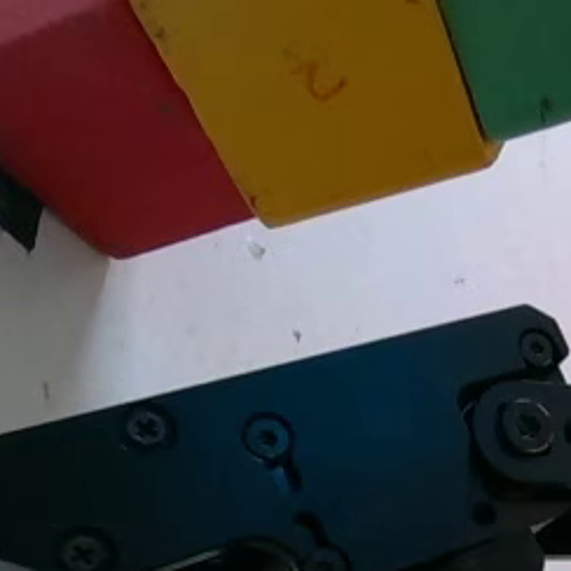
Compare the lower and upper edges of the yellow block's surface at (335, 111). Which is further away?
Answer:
Lower.
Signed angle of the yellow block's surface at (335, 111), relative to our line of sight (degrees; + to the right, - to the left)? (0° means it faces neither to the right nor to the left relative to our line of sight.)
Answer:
-19
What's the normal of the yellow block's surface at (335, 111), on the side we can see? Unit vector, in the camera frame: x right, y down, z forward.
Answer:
x=-0.32, y=0.58, z=-0.75
